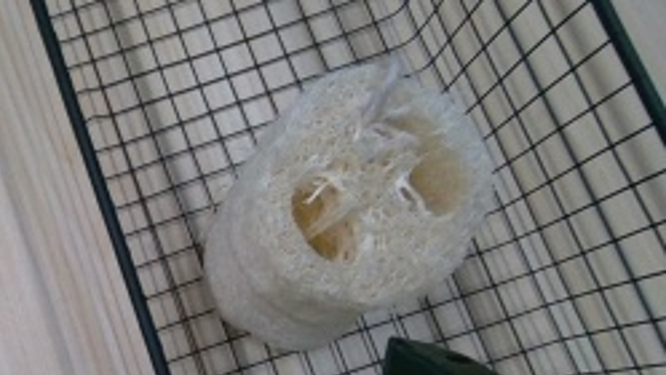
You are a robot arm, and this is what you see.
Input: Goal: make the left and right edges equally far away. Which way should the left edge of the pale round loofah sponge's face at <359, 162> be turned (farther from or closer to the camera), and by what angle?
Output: turn it farther from the camera by 23°
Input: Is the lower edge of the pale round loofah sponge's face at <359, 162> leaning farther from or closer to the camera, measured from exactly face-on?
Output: closer to the camera
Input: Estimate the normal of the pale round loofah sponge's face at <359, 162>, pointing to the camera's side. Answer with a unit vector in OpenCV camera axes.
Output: x=0.35, y=-0.11, z=-0.93
